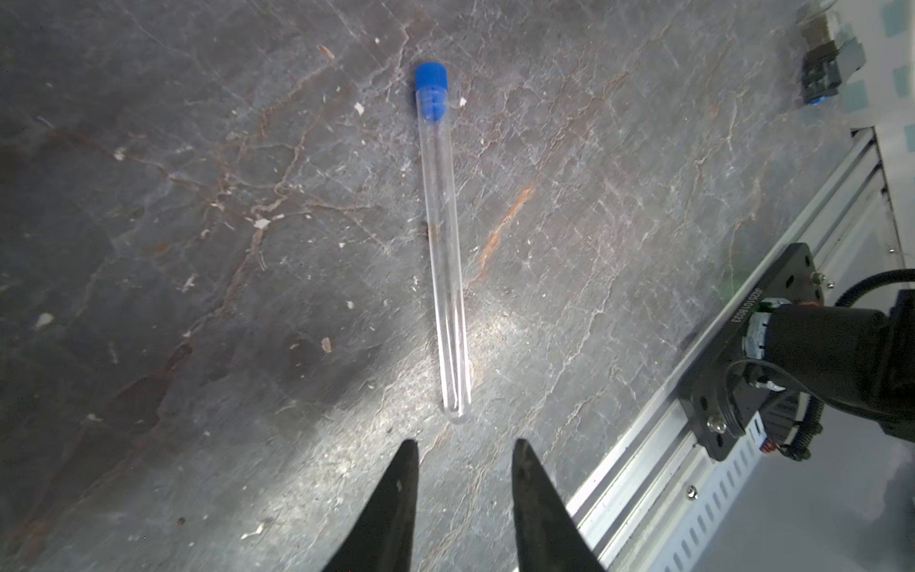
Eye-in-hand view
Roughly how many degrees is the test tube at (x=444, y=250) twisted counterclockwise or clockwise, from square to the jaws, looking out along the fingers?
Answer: 5 degrees CCW
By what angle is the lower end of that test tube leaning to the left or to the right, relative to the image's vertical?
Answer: 5 degrees right
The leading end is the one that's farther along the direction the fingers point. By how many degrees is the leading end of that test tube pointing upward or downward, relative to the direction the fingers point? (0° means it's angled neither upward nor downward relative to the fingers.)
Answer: 67 degrees up
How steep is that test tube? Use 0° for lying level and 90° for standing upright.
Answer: 1 degree
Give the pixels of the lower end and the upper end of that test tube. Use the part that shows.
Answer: (x=458, y=422) and (x=428, y=62)
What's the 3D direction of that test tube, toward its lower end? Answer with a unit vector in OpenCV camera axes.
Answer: (0.09, 0.99, 0.09)
